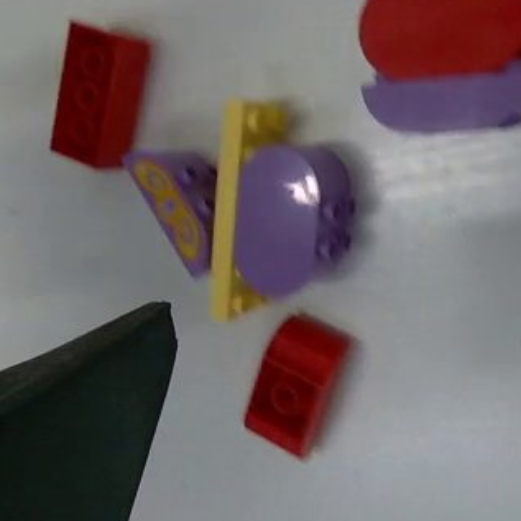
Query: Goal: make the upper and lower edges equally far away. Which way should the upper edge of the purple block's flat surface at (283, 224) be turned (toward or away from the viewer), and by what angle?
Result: Turn it 8° away from the viewer
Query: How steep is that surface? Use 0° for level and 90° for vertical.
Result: 0°
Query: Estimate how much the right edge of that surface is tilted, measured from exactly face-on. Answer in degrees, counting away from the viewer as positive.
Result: -28
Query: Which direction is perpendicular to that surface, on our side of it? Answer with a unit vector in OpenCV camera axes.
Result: x=-0.50, y=0.17, z=-0.85
